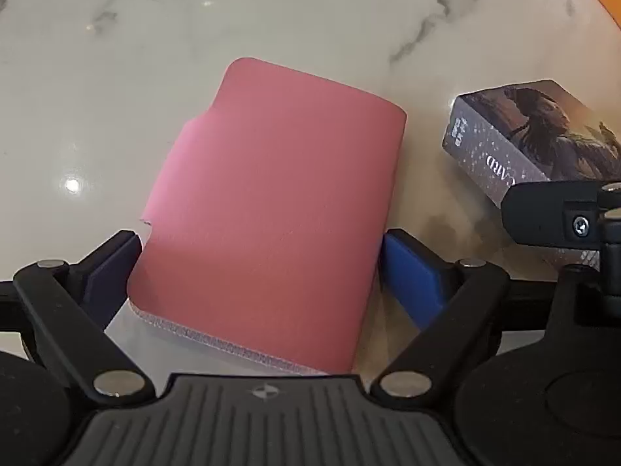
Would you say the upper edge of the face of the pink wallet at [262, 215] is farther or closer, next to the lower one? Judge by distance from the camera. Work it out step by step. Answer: Normal (right, down, forward): x=0.09, y=-0.38, z=-0.92
Result: farther
